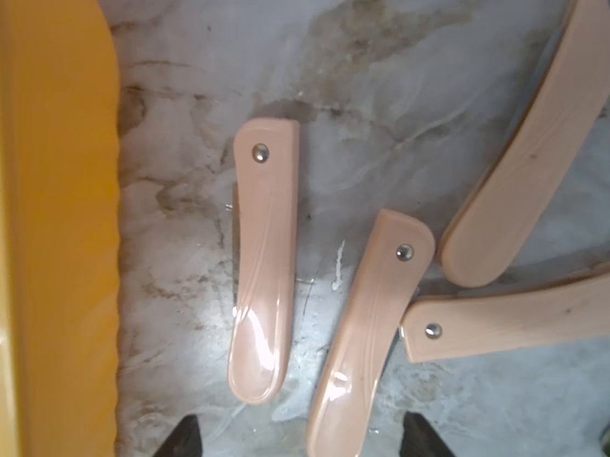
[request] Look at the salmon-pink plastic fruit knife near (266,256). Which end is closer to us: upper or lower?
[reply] Upper.
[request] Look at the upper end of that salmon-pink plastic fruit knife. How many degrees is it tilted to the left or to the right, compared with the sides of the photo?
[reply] 1 degree right.
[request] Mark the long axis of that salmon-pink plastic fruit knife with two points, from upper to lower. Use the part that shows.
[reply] (269,117) and (263,404)
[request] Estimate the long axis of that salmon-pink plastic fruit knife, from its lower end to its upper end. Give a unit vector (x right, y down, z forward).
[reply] (0.05, -0.97, -0.25)
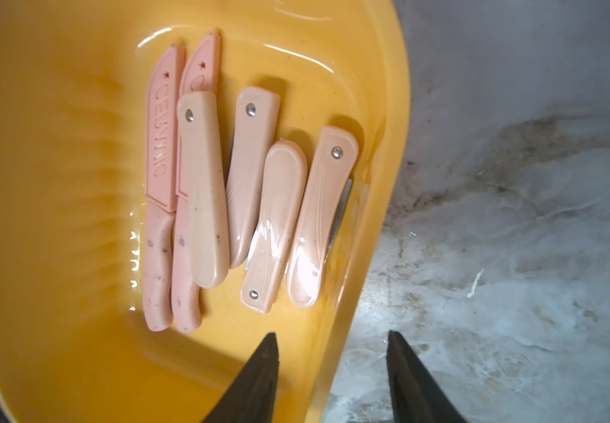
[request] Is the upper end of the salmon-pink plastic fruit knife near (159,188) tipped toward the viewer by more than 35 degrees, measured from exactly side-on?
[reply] No.
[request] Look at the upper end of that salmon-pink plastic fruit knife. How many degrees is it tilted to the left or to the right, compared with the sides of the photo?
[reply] 2 degrees right.
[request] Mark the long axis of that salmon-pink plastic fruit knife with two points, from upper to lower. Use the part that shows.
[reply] (164,39) and (155,331)
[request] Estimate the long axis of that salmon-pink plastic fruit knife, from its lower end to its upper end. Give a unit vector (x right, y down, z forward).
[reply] (0.17, -0.95, -0.25)
